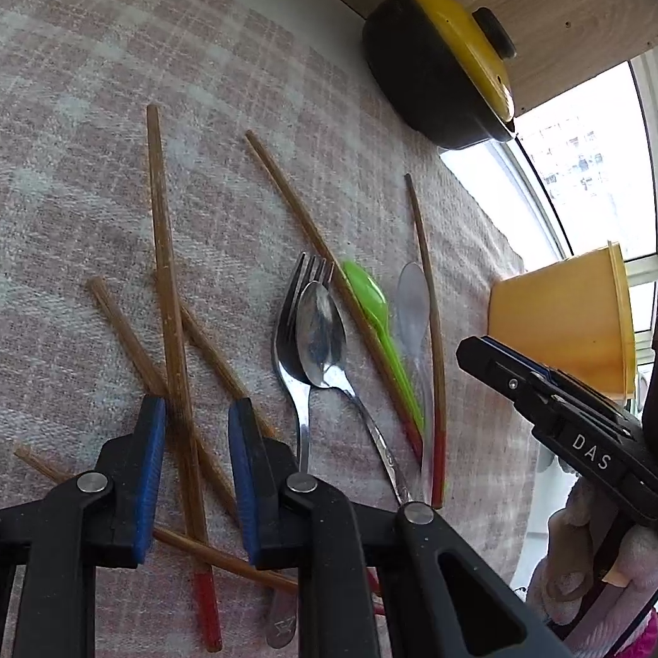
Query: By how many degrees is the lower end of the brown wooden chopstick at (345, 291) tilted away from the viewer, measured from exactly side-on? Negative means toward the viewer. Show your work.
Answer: Ends: lower (422, 461); upper (247, 131)
Axis, upper to lower (right, down, forward): x=0.46, y=0.82, z=0.34
Result: 21
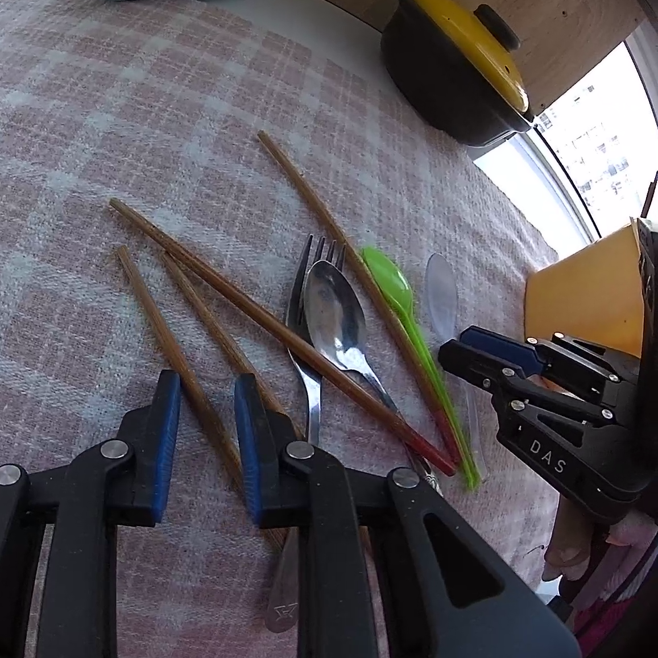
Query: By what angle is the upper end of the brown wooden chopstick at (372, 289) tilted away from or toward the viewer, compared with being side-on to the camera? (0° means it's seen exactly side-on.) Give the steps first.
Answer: Ends: upper (259, 131); lower (458, 461)
Axis, lower to upper (right, down, forward): x=-0.53, y=-0.82, z=-0.22
Result: Toward by 16 degrees.
